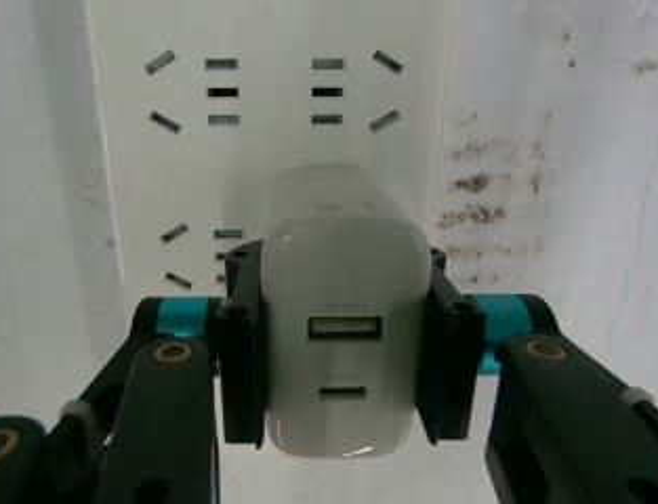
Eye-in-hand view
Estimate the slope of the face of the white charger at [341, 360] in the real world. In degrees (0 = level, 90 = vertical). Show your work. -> Normal (right, down, forward): (0.13, 0.30, -0.94)
Up: (0.13, 0.34, -0.93)
Result: 2 degrees
